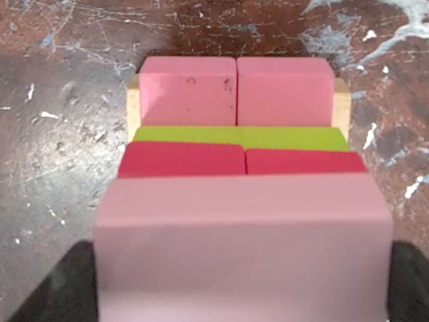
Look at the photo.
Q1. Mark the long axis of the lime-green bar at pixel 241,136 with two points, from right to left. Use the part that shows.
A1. 349,141 and 133,132

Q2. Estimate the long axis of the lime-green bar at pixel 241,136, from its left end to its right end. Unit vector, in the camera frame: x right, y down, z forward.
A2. (0.99, 0.05, -0.12)

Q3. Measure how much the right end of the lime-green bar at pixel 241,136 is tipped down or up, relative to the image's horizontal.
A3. down by 2 degrees

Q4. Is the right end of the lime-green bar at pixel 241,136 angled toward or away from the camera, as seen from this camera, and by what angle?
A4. toward by 4 degrees

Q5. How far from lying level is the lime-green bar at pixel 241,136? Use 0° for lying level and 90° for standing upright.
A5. 7 degrees

